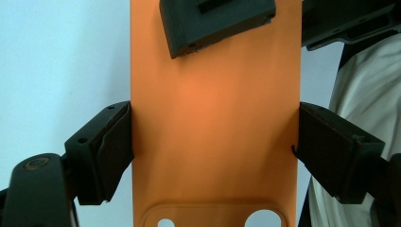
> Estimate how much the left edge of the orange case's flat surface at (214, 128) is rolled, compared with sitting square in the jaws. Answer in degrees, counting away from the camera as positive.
-2
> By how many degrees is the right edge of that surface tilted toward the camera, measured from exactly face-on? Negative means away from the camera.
-6
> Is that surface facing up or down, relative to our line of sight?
Down.
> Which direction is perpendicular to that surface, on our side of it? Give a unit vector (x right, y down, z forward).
[0.03, 0.07, -1.00]
